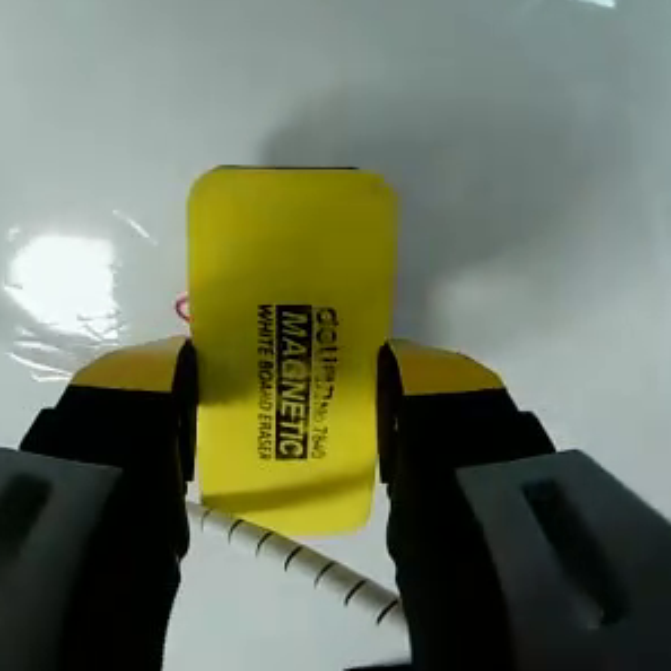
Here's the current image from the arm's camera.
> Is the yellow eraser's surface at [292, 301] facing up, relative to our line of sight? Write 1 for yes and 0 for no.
0
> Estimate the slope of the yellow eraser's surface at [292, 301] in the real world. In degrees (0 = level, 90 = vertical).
6 degrees
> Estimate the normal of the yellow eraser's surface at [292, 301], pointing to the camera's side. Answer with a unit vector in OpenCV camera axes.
[0.11, 0.28, -0.95]
